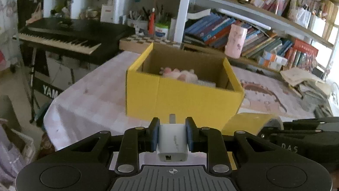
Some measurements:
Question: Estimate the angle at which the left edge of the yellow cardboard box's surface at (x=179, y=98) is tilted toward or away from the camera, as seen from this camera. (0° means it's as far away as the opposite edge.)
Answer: 5° away from the camera.

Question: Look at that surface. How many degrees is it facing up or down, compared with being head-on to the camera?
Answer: 35° down.

